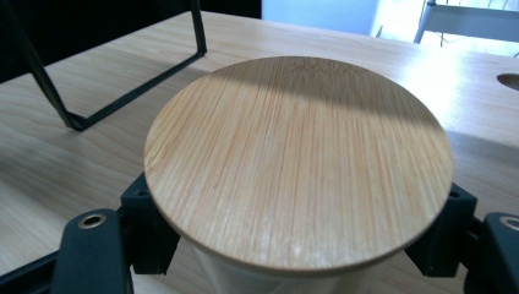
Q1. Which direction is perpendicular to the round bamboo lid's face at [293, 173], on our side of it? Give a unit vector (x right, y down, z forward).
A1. [-0.01, -0.74, -0.68]

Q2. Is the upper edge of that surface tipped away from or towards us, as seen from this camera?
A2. away

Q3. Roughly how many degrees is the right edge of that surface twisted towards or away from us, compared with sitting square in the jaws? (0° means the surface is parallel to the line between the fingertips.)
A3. towards by 1 deg

